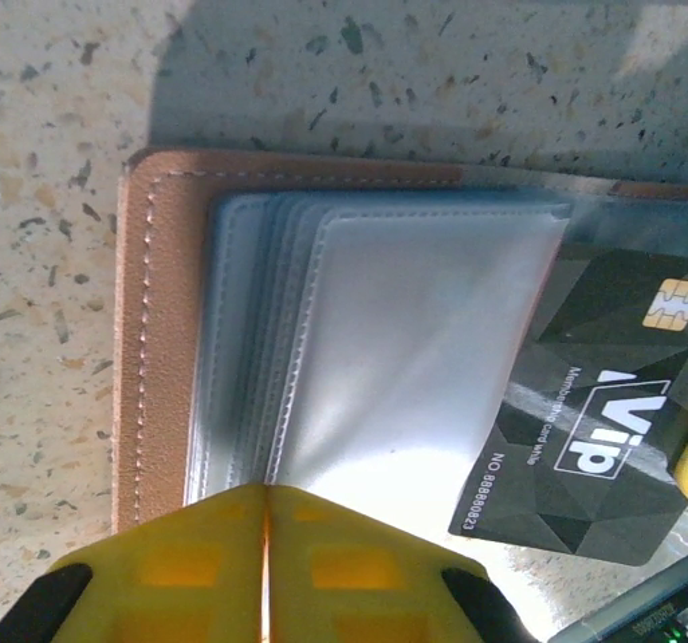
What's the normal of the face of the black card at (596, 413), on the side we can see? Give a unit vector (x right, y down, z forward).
x=0.23, y=0.41, z=-0.88
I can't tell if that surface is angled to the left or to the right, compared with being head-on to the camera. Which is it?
To the right
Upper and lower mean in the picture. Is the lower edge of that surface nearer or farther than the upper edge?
Farther
